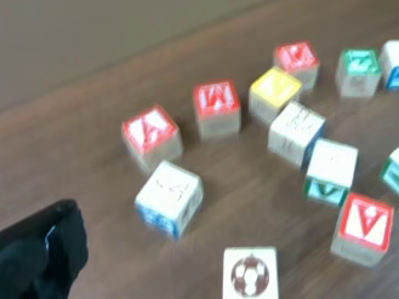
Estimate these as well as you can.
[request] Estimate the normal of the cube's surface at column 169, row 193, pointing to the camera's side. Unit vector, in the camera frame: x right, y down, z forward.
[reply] [-0.07, -0.49, -0.87]
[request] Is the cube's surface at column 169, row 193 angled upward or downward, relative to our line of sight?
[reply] Up
